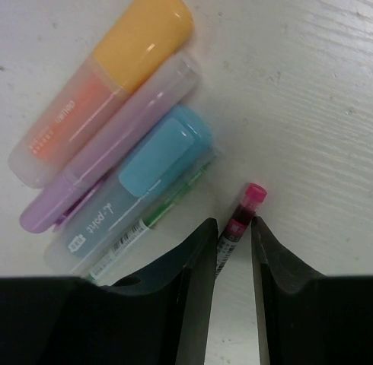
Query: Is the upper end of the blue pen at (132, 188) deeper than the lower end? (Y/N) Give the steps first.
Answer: Ends: upper (199, 118); lower (54, 270)
Axis, lower to upper (right, down, forward): (0.64, -0.61, -0.47)
Result: N
